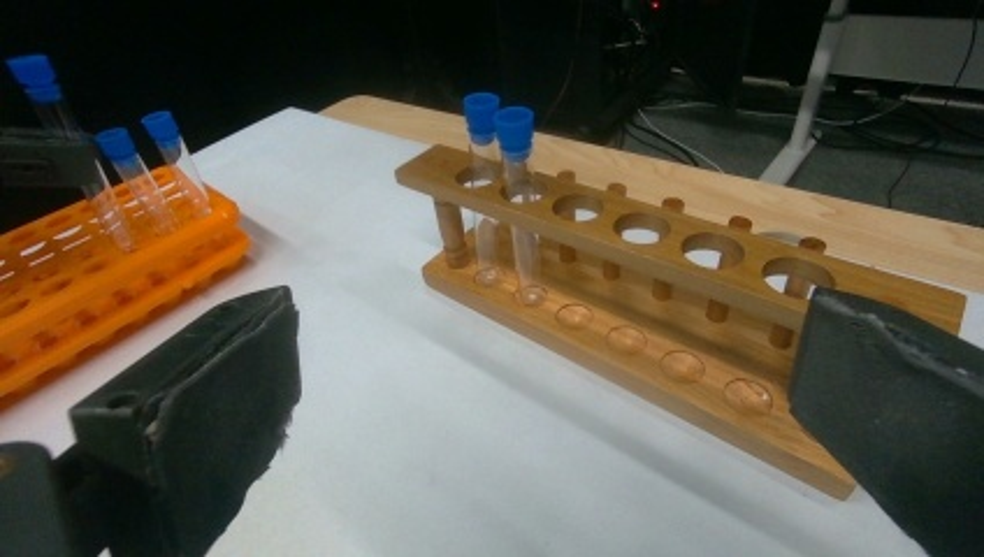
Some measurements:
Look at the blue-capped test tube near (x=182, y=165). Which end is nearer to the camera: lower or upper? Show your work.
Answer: Ends: lower (x=206, y=215); upper (x=155, y=112)
Axis, upper to lower (right, down, forward): (0.00, 0.71, 0.71)
Result: The upper end
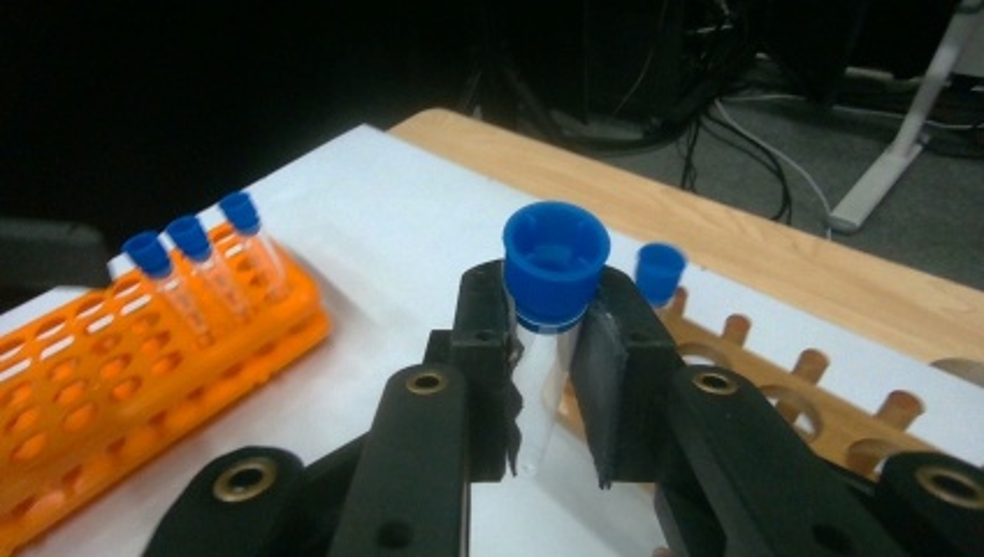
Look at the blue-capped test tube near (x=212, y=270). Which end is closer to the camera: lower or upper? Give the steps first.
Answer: Ends: upper (x=176, y=219); lower (x=247, y=317)
Axis, lower to upper (right, down, forward): (-0.03, -0.62, -0.78)
Result: The upper end
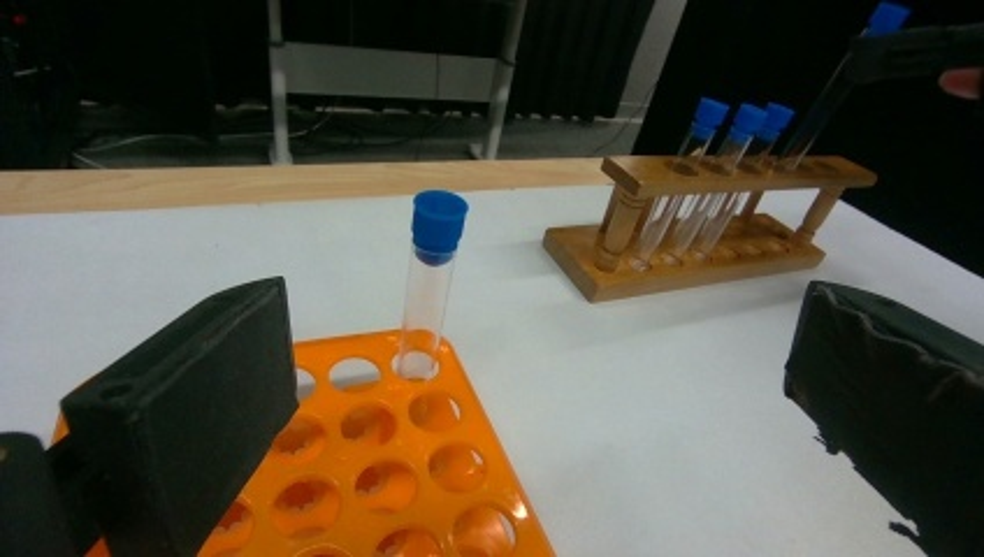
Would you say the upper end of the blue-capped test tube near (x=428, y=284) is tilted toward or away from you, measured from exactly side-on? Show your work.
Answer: Ends: upper (x=444, y=191); lower (x=413, y=379)
Axis, lower to upper (right, down, forward): (0.20, -0.78, -0.59)
Result: Toward me
